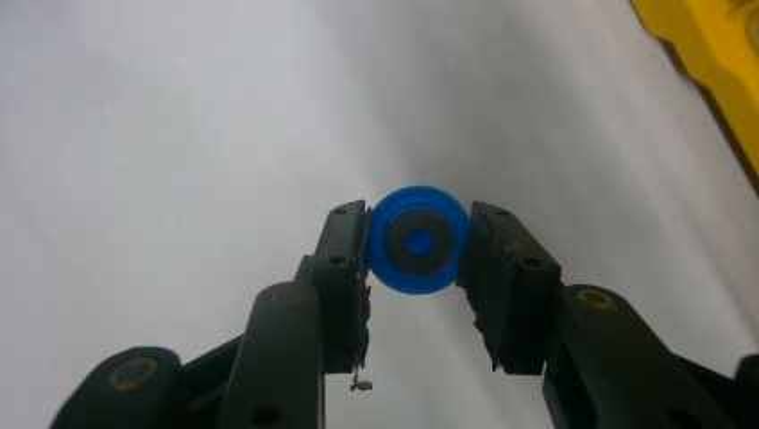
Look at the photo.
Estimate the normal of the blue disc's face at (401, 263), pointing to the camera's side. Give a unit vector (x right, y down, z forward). [0.08, 0.33, -0.94]
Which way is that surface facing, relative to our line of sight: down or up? down
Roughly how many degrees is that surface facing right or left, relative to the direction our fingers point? 4 degrees right
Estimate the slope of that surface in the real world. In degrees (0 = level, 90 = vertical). 17 degrees
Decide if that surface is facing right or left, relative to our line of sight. right
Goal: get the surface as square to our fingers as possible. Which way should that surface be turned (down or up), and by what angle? turn it 1 degree up
